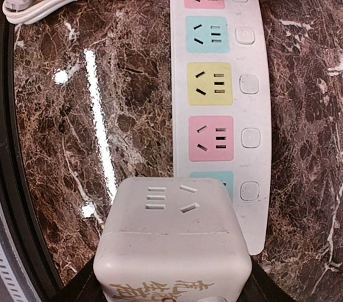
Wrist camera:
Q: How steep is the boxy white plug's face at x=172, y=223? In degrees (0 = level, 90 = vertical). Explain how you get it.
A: Normal (right, down, forward): x=0.03, y=-0.91, z=-0.40
Up: x=-0.05, y=0.08, z=-1.00
Result: 71 deg.
